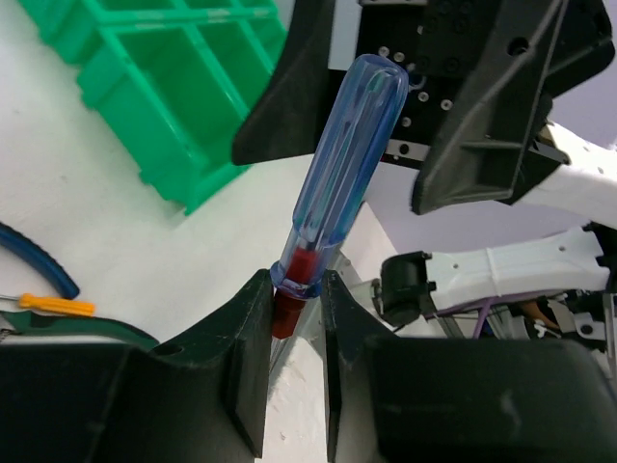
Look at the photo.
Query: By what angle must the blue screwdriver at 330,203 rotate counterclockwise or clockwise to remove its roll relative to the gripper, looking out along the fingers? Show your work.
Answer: Ends: upper 391,61; lower 272,336
Axis, lower to upper (right, down, forward): x=0.38, y=-0.89, z=-0.25
Fingers: x=0.00, y=-0.77, z=0.64
Result: turn it counterclockwise by 27 degrees
